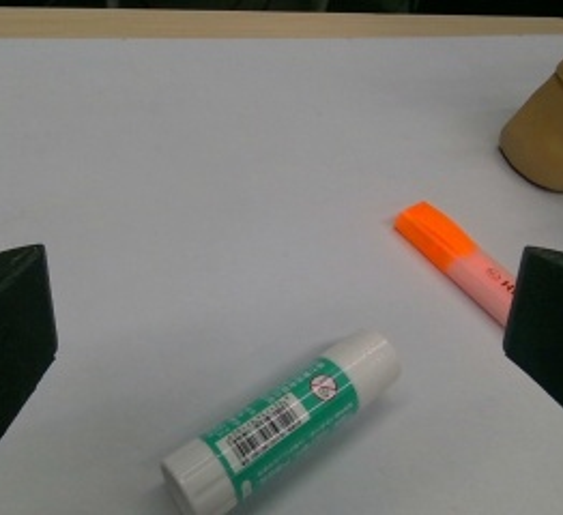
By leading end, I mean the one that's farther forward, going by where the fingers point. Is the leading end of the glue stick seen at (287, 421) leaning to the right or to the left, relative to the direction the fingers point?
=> Right
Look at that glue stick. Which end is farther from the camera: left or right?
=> Right
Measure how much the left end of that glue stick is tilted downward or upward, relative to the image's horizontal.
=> Down by 35°
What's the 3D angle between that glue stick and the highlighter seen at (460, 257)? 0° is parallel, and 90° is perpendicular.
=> 86°
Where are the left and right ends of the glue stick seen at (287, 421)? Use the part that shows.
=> (175, 500) and (392, 347)
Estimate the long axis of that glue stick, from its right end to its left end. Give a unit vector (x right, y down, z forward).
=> x=-0.76, y=0.37, z=-0.53
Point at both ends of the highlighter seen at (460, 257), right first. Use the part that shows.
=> (519, 312) and (406, 207)
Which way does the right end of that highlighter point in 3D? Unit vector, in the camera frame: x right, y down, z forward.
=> x=0.56, y=0.69, z=-0.45
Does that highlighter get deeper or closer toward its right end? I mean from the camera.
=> Closer
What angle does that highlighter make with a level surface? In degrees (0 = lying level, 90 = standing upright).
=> 1°
